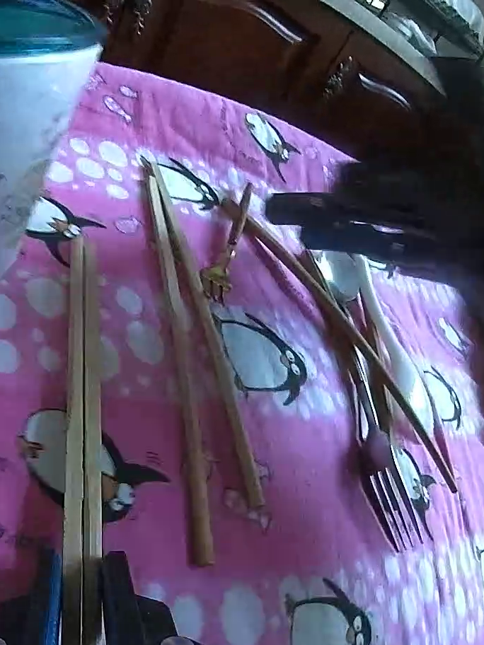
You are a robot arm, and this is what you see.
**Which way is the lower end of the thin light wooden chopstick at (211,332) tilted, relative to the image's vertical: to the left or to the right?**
right

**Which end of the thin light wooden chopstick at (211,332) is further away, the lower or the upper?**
upper

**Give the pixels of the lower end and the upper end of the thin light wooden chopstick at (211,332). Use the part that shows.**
(255,508) and (148,163)

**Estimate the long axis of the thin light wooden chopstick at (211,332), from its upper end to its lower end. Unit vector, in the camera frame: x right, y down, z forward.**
[0.27, 0.79, -0.55]

